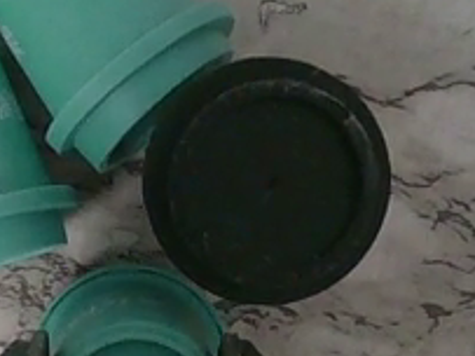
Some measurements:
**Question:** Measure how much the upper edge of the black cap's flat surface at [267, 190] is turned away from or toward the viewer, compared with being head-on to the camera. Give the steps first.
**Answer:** Normal (right, down, forward): x=0.11, y=0.07, z=-0.99
Result: 5° toward the viewer

